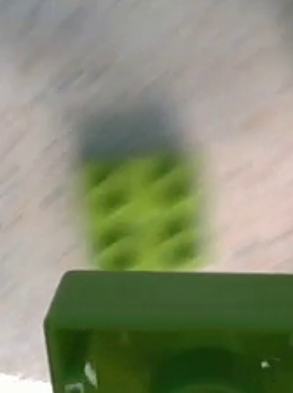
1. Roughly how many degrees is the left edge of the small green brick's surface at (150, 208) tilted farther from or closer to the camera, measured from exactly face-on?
8° closer
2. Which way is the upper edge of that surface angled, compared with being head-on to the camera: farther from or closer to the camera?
closer
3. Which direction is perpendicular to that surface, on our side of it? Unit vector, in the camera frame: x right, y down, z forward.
(0.13, 0.12, -0.98)
